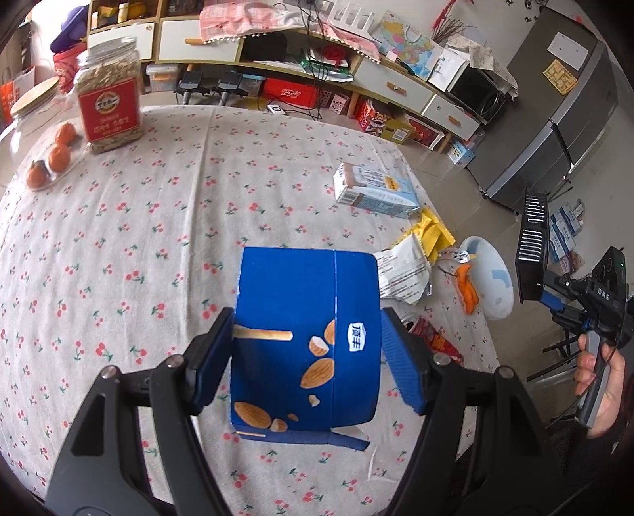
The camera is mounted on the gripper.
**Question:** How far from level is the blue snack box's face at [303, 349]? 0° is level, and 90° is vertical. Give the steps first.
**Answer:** Normal (right, down, forward): (0.07, -0.38, -0.92)
Up: (0.36, -0.47, -0.80)
Result: 19 degrees

